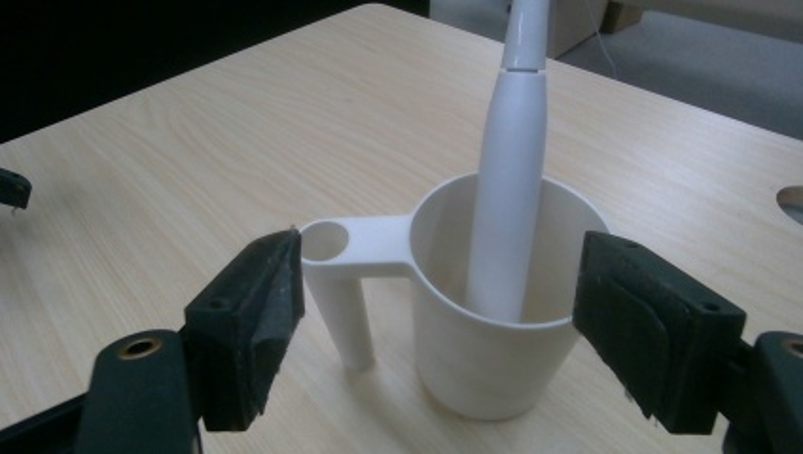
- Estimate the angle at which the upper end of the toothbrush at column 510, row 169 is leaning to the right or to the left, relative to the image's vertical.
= Right by 8°
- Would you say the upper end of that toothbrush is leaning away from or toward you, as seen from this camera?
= Toward
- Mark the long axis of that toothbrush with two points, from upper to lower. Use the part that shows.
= column 534, row 0 and column 488, row 318
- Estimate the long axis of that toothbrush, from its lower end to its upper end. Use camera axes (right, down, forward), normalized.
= x=0.06, y=-0.95, z=-0.32
